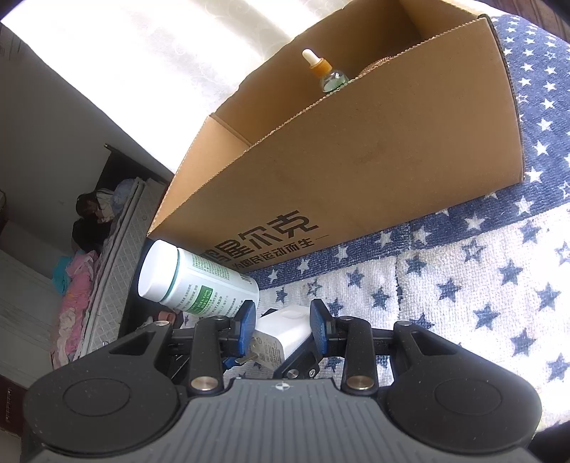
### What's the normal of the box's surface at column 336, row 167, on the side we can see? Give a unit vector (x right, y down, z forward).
[-0.11, 0.85, -0.52]

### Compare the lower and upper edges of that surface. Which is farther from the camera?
lower

